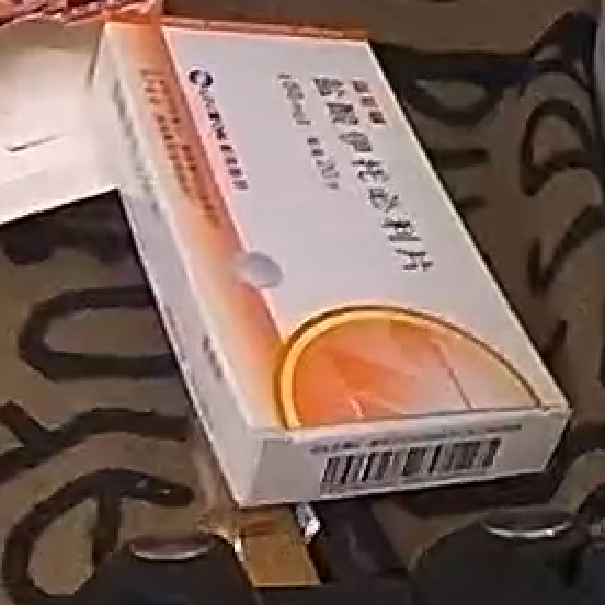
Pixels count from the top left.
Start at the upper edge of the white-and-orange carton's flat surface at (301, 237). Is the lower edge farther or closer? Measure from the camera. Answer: Closer.
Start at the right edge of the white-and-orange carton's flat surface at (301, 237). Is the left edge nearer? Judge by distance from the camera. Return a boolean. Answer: True
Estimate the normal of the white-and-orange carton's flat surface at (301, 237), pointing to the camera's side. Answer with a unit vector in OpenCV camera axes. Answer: (0.21, -0.71, -0.67)
